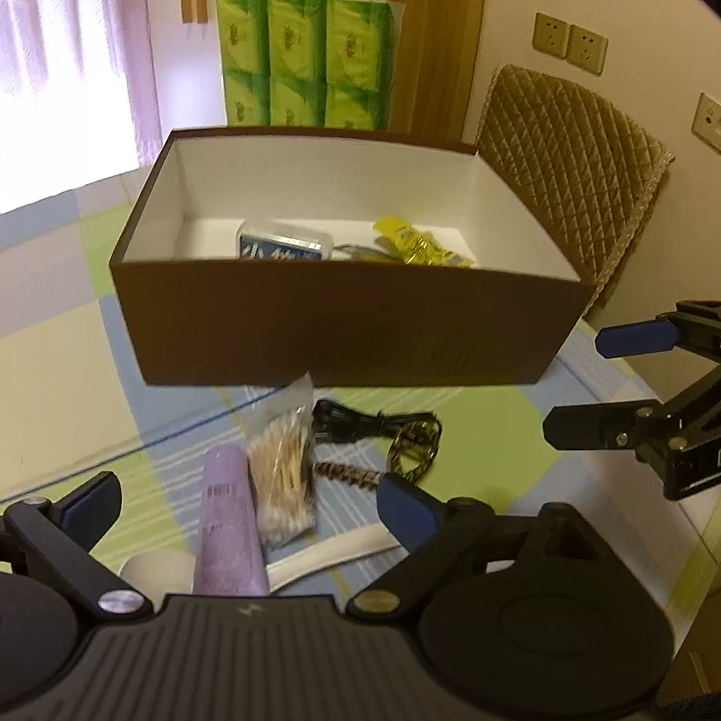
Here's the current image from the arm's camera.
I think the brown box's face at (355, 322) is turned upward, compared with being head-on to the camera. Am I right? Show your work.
Normal (right, down, forward): (0.14, 0.76, -0.63)
Result: no
